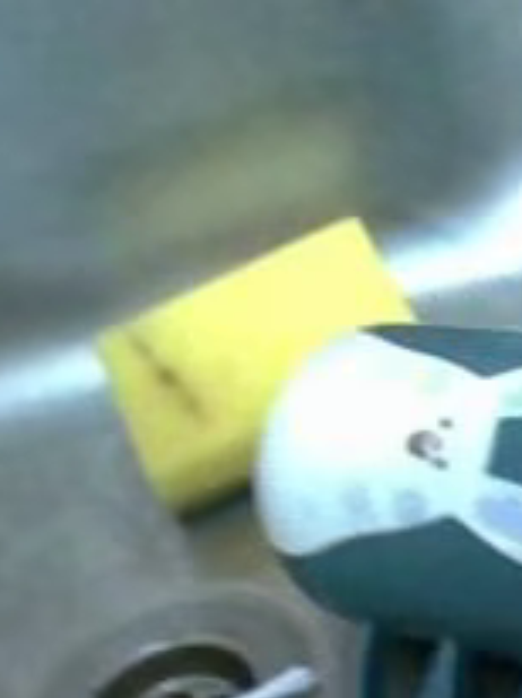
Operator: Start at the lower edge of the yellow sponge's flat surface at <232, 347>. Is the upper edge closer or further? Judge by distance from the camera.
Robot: further
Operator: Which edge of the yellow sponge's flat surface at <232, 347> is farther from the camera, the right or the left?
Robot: left
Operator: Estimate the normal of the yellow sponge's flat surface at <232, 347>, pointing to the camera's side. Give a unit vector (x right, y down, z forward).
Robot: (-0.29, -0.62, -0.73)
